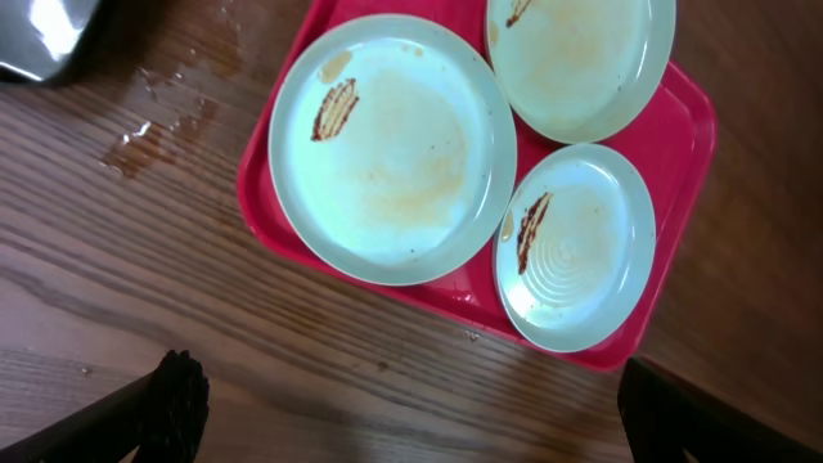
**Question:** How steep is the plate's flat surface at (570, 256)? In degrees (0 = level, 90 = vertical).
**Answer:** 0°

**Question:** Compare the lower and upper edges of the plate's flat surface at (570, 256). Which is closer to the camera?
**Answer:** upper

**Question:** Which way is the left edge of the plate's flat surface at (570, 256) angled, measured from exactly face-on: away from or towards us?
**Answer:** towards

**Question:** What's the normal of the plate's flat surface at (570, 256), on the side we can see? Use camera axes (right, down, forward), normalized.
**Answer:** x=0.39, y=0.12, z=-0.91

